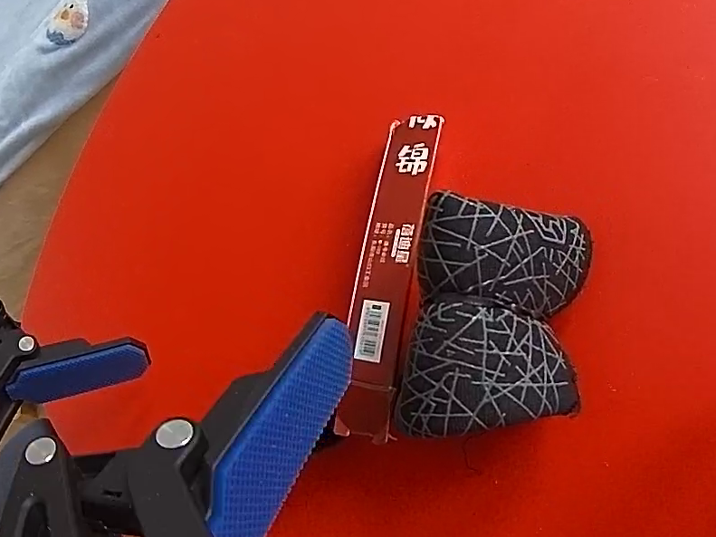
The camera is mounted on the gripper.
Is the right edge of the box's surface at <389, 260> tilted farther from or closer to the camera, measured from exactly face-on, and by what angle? Closer by 29°.
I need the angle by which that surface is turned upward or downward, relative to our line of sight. Up by 19°.
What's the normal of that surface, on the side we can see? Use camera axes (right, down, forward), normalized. [-0.51, -0.28, -0.81]
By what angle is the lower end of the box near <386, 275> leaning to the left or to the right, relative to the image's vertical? Left by 9°.
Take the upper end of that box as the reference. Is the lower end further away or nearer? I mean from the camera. Nearer.
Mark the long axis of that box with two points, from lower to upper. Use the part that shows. <366, 441> and <417, 109>
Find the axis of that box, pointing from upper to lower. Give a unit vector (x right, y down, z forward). [-0.18, 0.96, -0.21]
